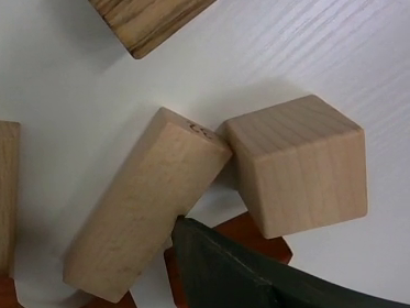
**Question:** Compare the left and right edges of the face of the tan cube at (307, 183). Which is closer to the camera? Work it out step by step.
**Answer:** Normal (right, down, forward): [0.21, 0.38, -0.90]
Result: left

